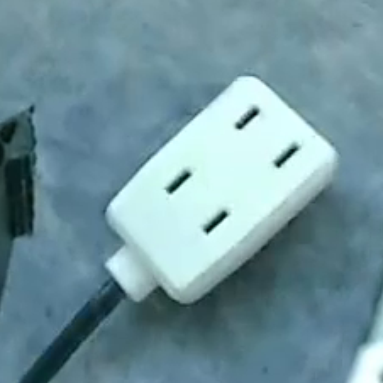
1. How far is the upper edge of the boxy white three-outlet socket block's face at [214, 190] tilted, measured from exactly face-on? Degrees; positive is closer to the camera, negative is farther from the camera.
-7
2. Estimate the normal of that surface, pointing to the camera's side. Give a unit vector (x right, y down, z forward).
[-0.12, -0.12, -0.98]
